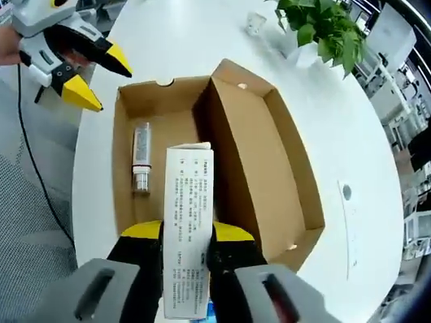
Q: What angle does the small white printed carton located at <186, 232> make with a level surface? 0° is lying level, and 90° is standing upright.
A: 9 deg
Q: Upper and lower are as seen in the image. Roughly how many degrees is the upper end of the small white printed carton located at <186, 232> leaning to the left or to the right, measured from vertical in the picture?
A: 3 deg right
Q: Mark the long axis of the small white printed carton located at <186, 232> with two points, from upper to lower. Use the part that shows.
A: <190, 141> and <181, 319>
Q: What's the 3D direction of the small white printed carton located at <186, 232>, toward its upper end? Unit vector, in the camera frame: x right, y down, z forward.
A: [0.00, -0.98, 0.20]
